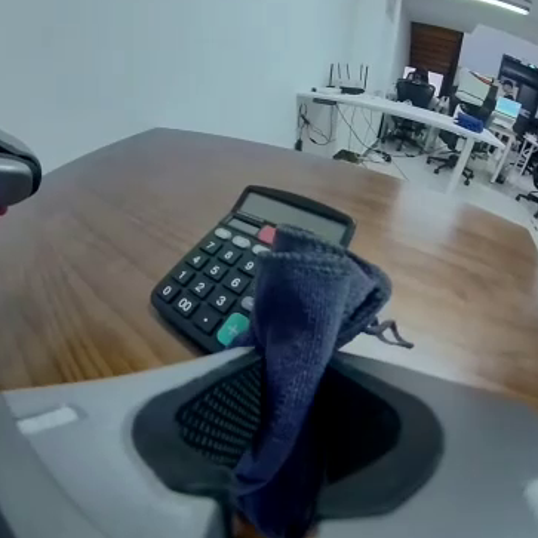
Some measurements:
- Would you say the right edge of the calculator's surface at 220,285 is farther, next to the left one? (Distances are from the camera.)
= no
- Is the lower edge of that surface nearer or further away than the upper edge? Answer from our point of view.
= nearer
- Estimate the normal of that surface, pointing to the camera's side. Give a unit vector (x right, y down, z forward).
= (-0.12, -0.55, -0.82)
